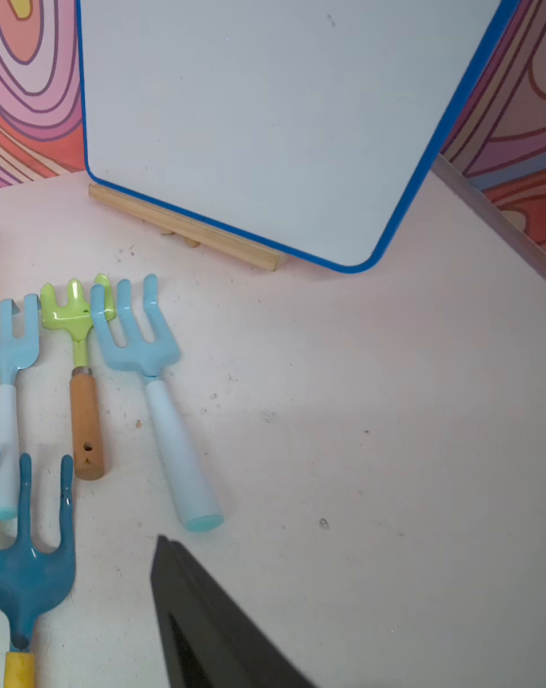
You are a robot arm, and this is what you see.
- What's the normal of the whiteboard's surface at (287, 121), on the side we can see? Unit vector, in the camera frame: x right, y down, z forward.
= (-0.47, 0.53, -0.71)
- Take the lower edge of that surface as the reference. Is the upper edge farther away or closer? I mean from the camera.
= closer
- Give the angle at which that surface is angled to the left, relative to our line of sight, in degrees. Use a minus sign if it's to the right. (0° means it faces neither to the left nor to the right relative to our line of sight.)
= 26
